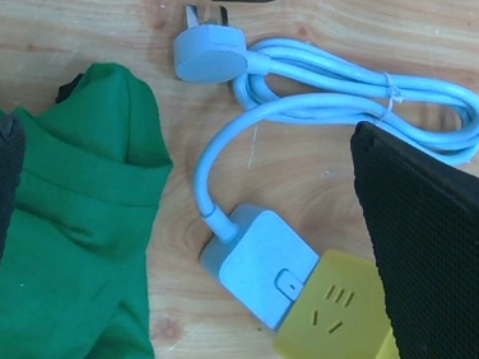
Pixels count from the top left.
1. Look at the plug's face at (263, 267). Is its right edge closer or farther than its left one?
farther
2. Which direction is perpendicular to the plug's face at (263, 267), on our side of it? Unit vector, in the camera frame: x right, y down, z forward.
x=0.48, y=0.13, z=-0.87
